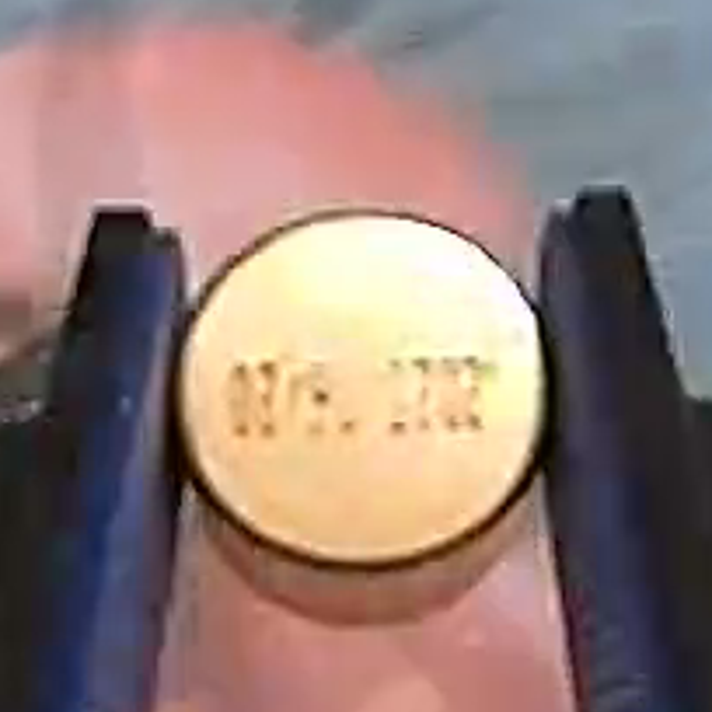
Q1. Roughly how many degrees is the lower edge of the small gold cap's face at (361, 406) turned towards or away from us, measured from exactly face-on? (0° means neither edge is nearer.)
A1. 20 deg towards

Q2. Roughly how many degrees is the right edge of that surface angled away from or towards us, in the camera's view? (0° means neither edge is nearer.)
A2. 0 deg

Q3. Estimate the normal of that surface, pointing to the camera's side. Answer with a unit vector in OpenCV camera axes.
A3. [-0.01, -0.36, -0.93]

